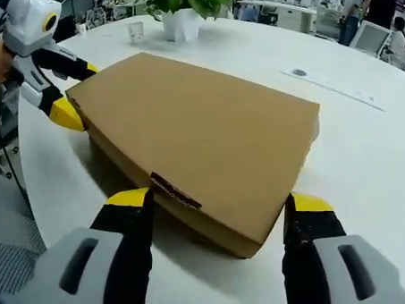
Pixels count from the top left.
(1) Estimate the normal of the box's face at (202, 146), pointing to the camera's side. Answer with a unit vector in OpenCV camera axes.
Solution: (-0.06, -0.65, -0.76)
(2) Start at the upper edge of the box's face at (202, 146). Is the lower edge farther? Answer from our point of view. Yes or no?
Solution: No
